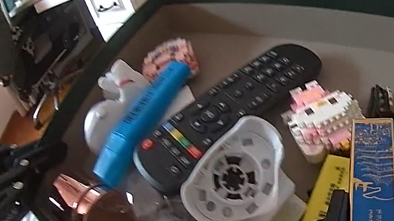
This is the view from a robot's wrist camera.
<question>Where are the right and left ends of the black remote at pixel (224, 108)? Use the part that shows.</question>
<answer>(312, 47) and (143, 177)</answer>
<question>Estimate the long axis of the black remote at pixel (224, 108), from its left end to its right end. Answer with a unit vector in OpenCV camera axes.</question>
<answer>x=0.77, y=-0.54, z=0.33</answer>
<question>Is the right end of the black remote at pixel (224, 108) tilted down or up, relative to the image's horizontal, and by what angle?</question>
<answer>38 deg up</answer>
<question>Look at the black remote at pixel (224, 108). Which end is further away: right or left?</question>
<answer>Right</answer>
